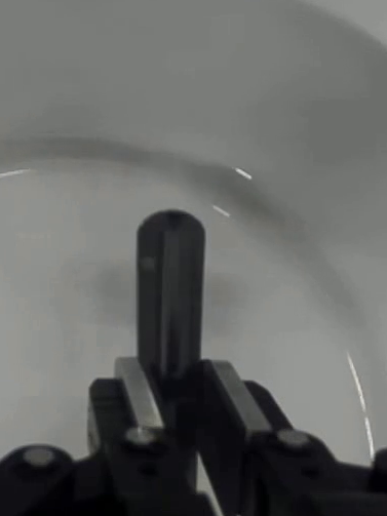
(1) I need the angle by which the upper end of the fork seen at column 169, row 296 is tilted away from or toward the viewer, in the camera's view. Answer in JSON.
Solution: {"direction": "toward", "degrees": 6}
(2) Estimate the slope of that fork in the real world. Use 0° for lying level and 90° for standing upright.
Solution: 4 degrees
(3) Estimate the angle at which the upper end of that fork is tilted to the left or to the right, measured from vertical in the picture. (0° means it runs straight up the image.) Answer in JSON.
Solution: {"direction": "right", "degrees": 2}
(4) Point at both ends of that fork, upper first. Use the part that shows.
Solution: column 173, row 209 and column 165, row 382
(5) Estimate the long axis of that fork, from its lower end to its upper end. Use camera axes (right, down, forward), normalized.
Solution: [0.04, -1.00, -0.05]
